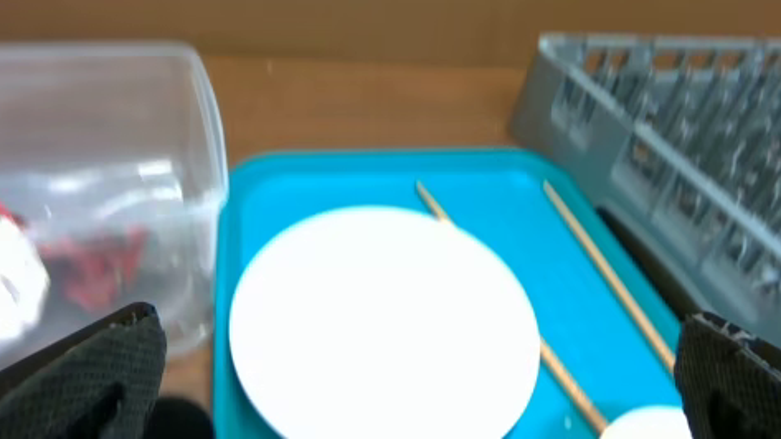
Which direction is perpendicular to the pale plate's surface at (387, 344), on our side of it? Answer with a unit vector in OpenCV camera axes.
x=0.14, y=-0.72, z=-0.68
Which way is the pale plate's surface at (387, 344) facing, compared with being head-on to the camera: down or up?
up
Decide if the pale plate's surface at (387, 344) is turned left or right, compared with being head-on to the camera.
right
